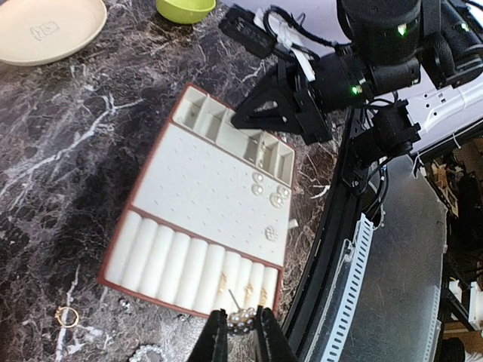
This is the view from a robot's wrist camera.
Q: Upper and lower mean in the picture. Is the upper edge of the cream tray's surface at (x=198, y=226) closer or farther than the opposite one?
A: farther
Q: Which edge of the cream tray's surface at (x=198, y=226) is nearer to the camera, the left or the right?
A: left
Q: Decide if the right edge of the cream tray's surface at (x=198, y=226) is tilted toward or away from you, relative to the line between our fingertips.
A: away
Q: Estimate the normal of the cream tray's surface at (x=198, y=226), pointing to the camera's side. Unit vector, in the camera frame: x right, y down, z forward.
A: (0.55, -0.37, -0.75)
